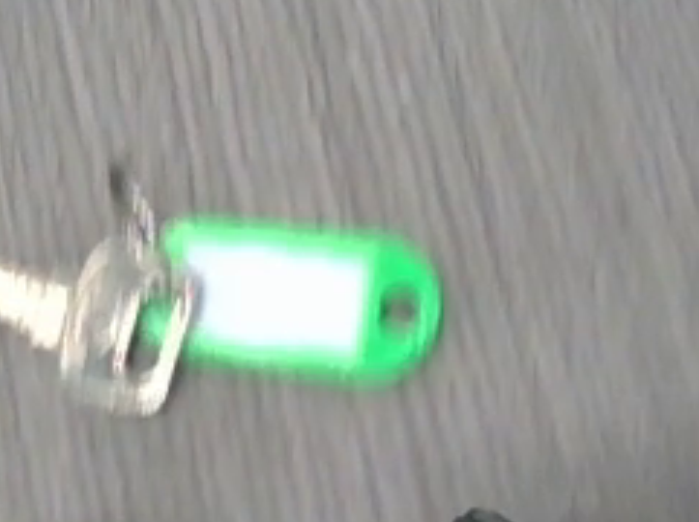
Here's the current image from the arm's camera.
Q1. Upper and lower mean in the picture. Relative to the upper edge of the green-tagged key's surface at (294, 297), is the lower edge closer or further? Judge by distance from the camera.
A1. Closer

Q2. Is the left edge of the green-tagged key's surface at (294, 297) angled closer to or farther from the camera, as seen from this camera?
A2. Farther from the camera

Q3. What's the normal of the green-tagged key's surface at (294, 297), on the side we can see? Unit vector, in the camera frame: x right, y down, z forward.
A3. x=-0.16, y=-0.28, z=-0.95

